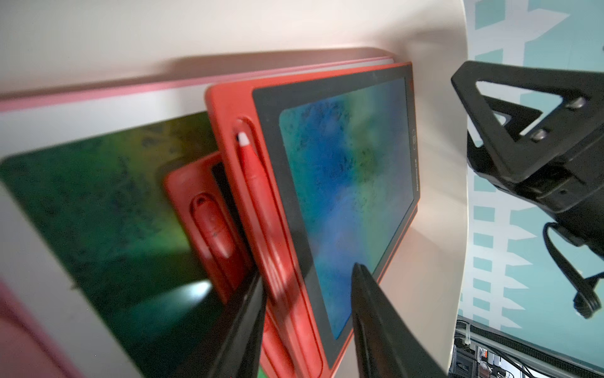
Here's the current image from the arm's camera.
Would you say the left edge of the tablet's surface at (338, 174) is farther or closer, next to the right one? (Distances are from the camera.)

Closer.

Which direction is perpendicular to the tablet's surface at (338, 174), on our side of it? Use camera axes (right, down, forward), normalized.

(0.74, 0.06, -0.67)

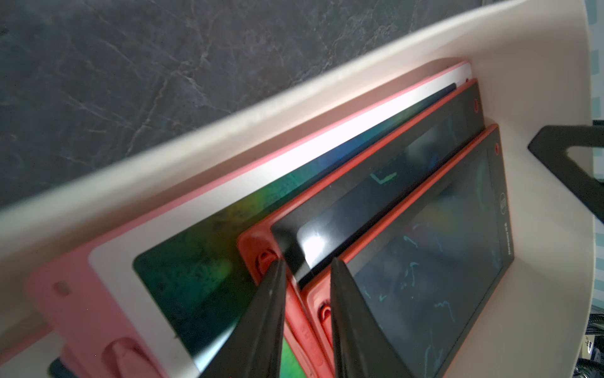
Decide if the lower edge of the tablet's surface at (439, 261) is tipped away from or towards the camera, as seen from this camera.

Away.

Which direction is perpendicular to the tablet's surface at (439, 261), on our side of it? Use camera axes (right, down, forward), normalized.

(0.46, 0.11, -0.88)

